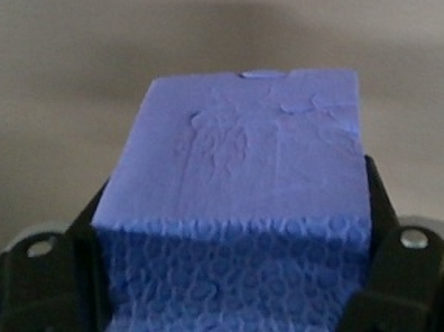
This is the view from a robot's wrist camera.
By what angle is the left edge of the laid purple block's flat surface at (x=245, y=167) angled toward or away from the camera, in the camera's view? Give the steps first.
Normal (right, down, forward): (-0.12, -0.78, -0.61)
Result: Away from the camera by 9 degrees.

